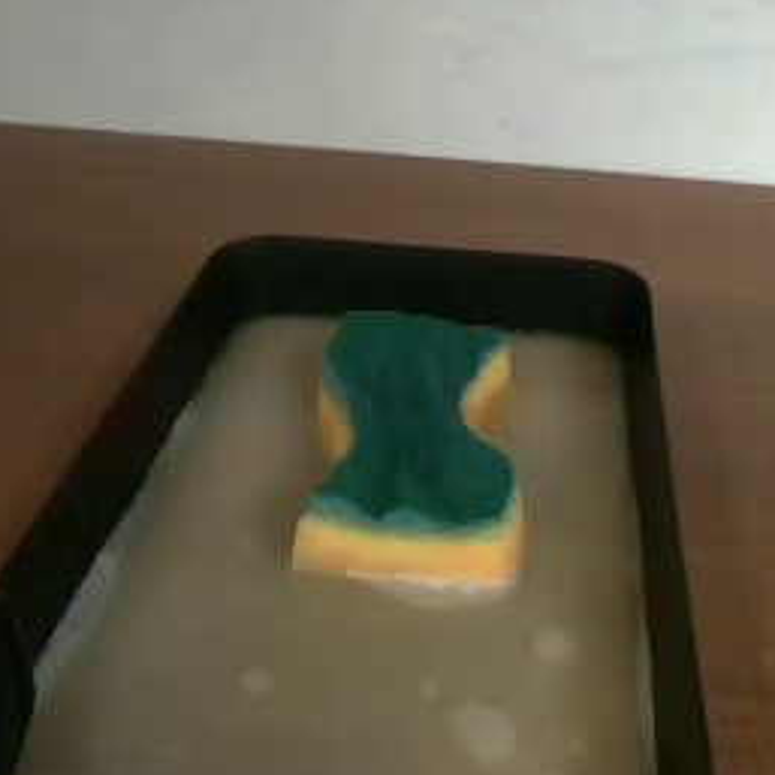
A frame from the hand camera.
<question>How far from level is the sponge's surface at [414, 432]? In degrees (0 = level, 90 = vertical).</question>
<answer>4 deg</answer>
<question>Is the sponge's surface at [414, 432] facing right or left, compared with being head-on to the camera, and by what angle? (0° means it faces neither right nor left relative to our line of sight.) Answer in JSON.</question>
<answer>{"direction": "right", "degrees": 6}</answer>
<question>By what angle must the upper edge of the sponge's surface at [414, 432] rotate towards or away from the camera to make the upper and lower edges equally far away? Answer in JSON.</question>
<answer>{"turn": "towards", "degrees": 51}</answer>
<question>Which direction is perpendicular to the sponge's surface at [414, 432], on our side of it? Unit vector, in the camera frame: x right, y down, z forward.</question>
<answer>[0.06, -0.80, -0.60]</answer>
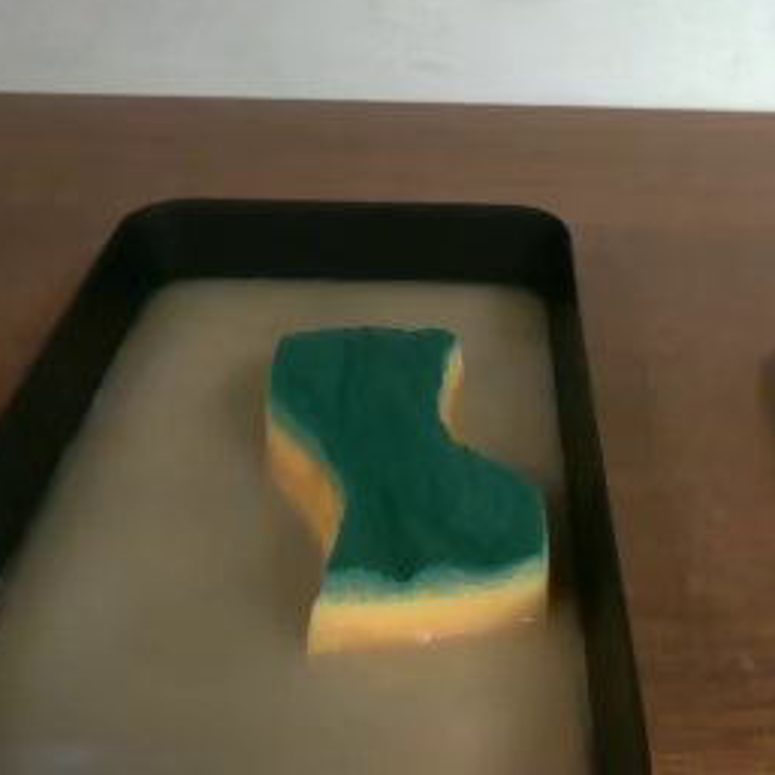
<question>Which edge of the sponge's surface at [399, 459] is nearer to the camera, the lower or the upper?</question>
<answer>Lower</answer>
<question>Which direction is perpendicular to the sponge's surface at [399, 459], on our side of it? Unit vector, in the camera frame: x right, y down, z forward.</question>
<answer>[-0.03, -0.76, -0.65]</answer>
